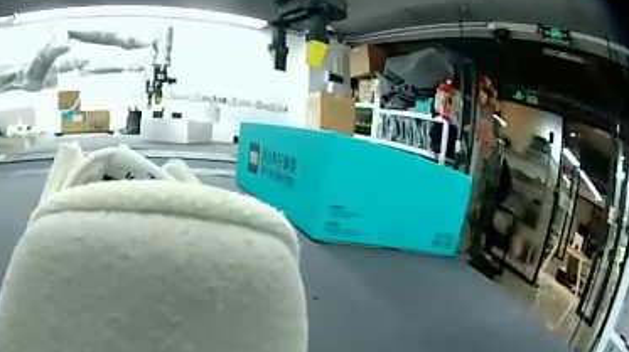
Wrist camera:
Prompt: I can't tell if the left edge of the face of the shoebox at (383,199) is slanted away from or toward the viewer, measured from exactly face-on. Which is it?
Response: Toward

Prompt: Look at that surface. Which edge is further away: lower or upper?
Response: The lower edge

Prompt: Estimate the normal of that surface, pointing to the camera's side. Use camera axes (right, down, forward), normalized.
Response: x=0.46, y=0.19, z=-0.86

